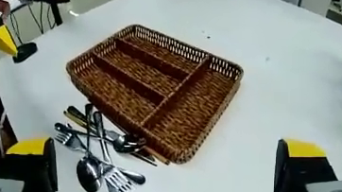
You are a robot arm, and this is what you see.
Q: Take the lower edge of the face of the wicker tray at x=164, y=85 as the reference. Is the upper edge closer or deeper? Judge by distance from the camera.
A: Deeper
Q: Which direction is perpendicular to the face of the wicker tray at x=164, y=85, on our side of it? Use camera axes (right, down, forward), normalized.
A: x=0.01, y=-0.64, z=-0.77
